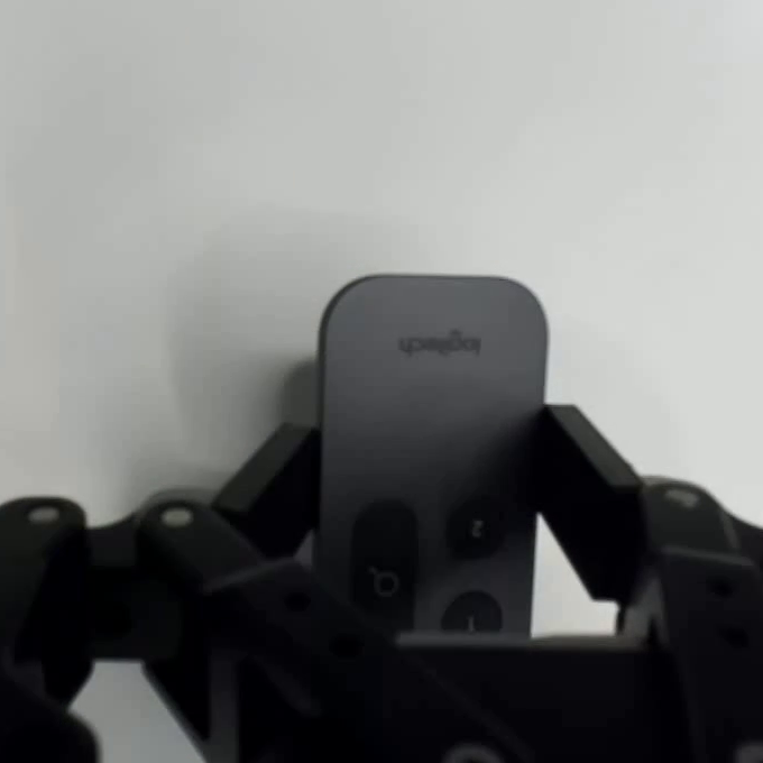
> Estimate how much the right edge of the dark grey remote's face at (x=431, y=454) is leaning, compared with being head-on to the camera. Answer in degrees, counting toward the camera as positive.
-17
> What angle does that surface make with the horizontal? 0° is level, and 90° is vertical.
12°.
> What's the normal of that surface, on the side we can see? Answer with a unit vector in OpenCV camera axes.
[0.23, 0.07, -0.97]
